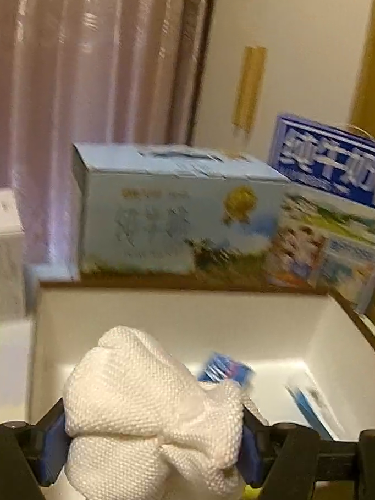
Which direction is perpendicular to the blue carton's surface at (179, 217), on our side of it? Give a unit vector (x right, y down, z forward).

(0.37, 0.48, -0.80)

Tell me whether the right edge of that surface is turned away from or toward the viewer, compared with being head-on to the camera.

Away.

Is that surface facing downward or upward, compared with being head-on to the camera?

Down.

